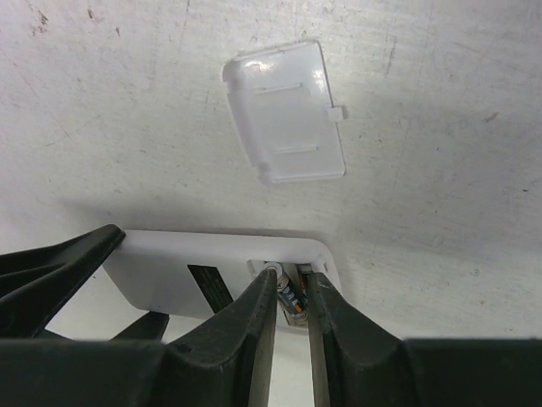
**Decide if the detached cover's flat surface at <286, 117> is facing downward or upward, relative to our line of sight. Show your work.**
Normal (right, down, forward): x=-0.37, y=0.55, z=-0.75
Result: Downward

